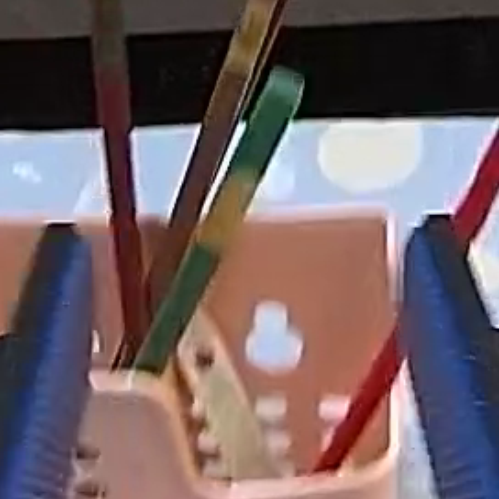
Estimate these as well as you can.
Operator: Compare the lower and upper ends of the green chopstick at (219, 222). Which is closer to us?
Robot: Upper.
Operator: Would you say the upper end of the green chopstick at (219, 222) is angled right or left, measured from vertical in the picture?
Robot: Right.
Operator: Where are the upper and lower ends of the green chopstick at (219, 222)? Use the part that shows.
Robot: (292, 71) and (145, 372)
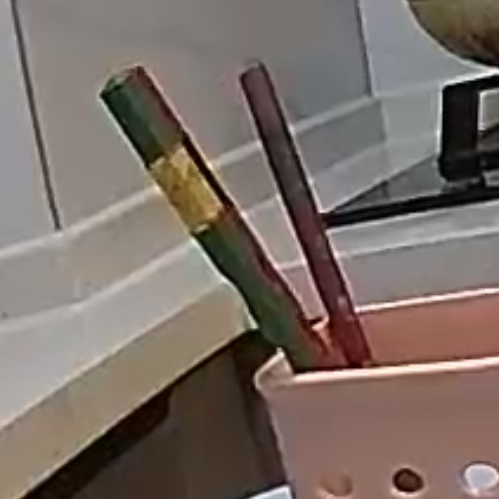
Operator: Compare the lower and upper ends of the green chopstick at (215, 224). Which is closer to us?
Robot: Upper.
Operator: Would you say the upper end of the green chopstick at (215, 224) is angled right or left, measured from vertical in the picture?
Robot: Left.
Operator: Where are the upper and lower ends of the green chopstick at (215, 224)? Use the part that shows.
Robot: (116, 73) and (317, 374)
